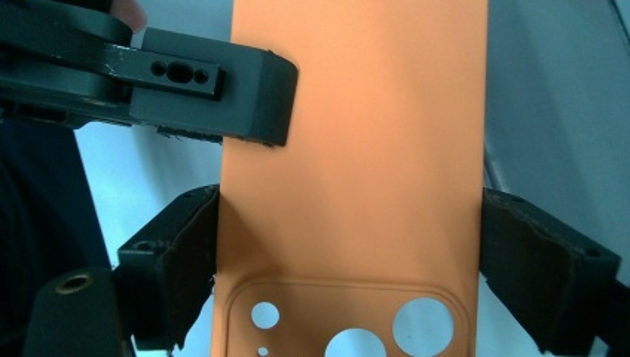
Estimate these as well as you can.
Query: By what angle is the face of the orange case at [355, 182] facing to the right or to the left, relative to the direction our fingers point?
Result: 0°.
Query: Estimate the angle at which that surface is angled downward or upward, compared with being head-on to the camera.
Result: Downward by 1°.
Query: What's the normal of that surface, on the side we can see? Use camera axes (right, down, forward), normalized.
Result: [0.00, 0.01, -1.00]
